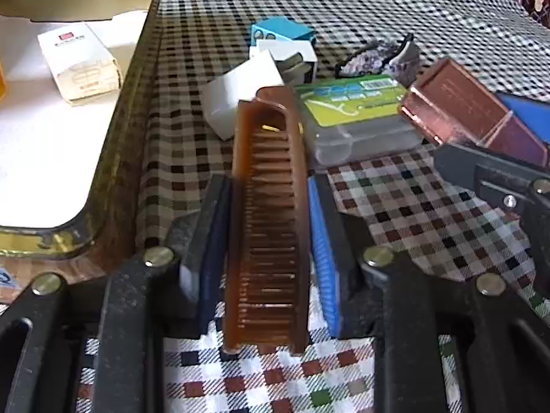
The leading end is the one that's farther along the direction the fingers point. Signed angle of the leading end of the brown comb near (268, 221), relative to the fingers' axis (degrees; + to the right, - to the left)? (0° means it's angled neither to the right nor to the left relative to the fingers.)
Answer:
1
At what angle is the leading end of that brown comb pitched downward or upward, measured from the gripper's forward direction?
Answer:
Up by 33°
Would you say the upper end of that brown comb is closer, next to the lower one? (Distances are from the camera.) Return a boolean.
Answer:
False
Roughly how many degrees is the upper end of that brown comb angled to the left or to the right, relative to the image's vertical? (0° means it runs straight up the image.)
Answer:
0°
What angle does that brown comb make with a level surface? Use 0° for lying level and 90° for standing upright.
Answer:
16°
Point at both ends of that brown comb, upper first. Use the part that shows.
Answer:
(269, 86) and (267, 354)
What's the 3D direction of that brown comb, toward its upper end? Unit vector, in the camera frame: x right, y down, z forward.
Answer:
(-0.01, -0.91, 0.41)
